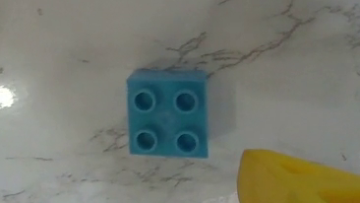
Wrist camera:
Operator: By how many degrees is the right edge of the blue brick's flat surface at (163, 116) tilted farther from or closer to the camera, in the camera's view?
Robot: closer by 5°
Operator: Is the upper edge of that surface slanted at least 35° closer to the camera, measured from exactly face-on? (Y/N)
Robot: N
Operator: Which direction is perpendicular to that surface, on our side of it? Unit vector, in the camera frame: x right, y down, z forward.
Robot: x=-0.04, y=0.27, z=-0.96
